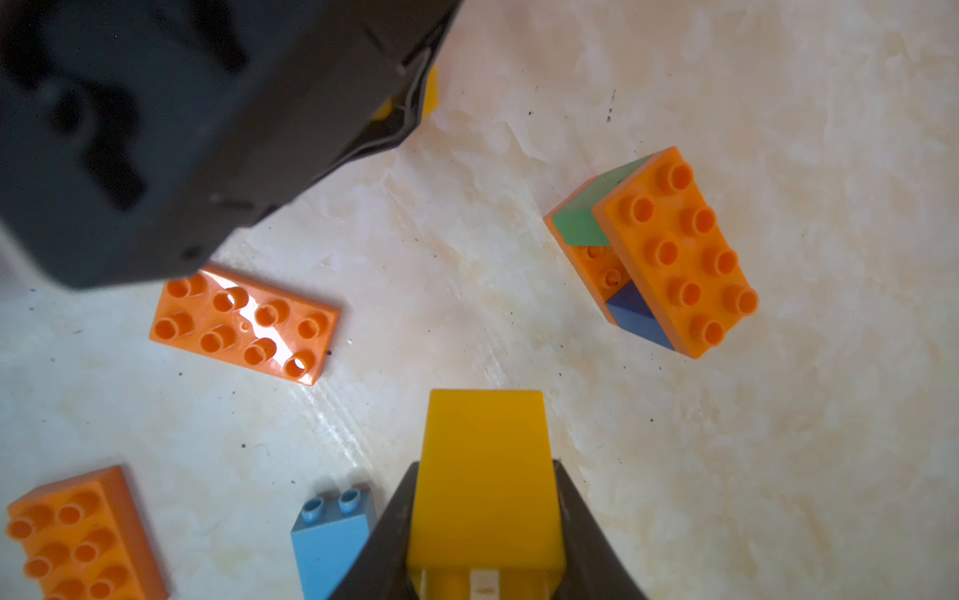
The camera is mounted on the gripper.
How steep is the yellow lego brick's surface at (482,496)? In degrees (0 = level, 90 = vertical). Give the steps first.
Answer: Normal (right, down, forward): (0.03, -0.67, -0.74)
Up: (0.18, 0.14, -0.97)
Result: 51 degrees
